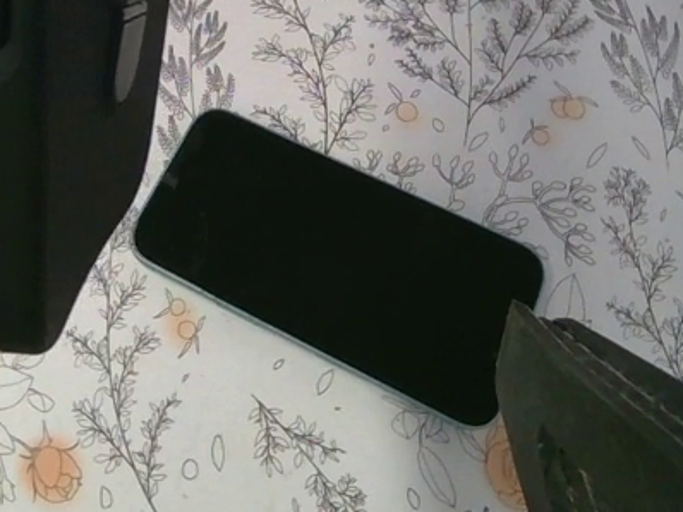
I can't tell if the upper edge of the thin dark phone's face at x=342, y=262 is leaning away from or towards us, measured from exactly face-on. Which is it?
Away.
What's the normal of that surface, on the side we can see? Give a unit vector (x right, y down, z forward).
(0.09, -0.23, -0.97)
